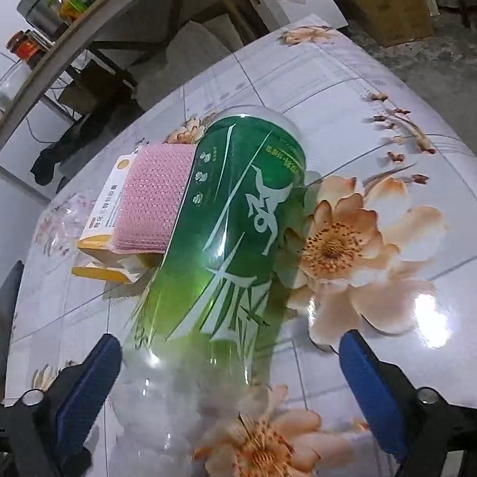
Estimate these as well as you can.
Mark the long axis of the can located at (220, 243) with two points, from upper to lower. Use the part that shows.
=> (262, 107) and (180, 380)
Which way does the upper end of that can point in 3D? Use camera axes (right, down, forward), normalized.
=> (0.26, -0.91, 0.32)
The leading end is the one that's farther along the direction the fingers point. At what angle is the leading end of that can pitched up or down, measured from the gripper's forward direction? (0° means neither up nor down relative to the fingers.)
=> up by 60°
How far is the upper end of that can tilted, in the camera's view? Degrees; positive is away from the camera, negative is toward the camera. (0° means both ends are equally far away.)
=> 22
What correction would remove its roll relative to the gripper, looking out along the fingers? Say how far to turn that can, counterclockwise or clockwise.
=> turn it counterclockwise by 18°
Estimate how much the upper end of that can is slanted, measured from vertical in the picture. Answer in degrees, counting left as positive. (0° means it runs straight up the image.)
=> -17
